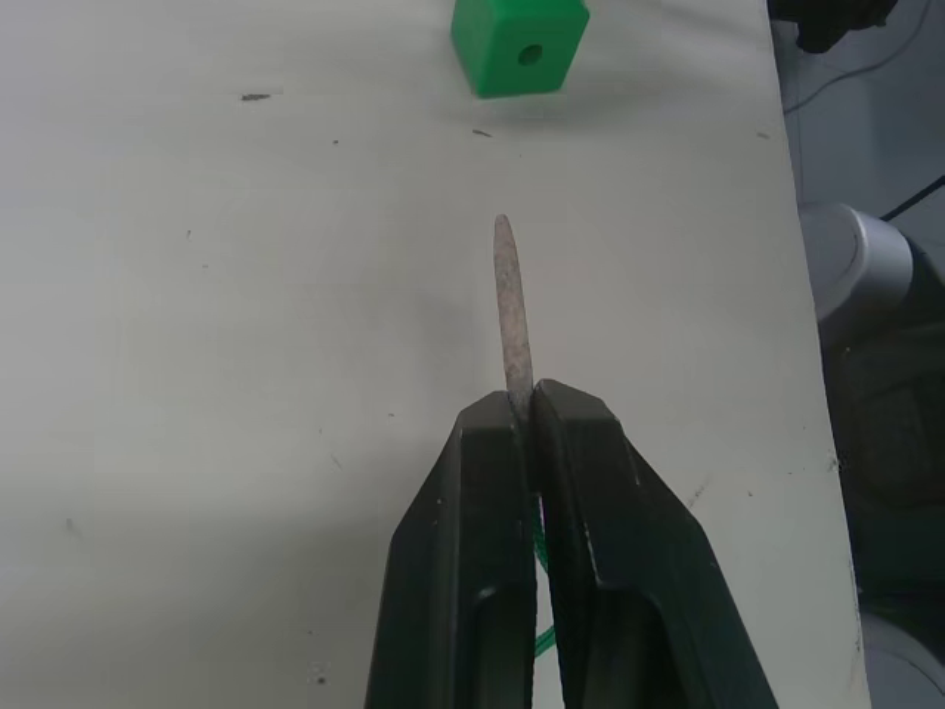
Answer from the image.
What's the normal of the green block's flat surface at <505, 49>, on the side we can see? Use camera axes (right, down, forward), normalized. x=0.28, y=0.89, z=-0.36
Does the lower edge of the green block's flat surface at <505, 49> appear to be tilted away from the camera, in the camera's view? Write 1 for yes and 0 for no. 1
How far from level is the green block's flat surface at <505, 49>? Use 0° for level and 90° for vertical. 89°
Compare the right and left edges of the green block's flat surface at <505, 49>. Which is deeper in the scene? right
